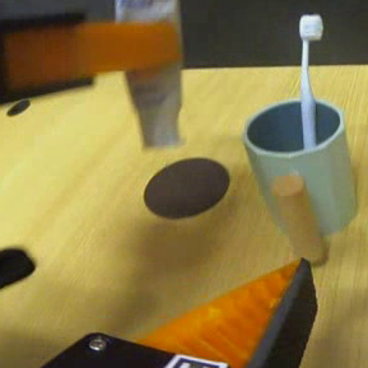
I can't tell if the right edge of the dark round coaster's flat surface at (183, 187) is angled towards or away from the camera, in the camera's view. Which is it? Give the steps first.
Normal (right, down, forward): x=-0.33, y=-0.70, z=-0.63
Result: towards the camera
